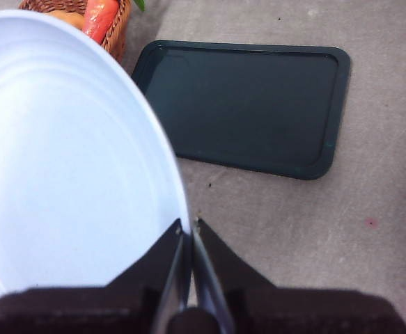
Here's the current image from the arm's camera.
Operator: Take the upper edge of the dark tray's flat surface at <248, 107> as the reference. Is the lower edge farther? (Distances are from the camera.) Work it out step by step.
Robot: Normal (right, down, forward): (-0.24, -0.37, -0.90)
Result: No
